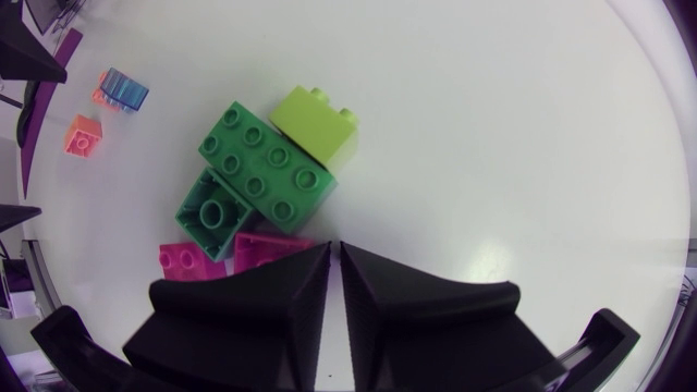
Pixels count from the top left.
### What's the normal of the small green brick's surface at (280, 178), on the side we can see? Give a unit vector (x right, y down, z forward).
[-0.03, -0.09, -1.00]

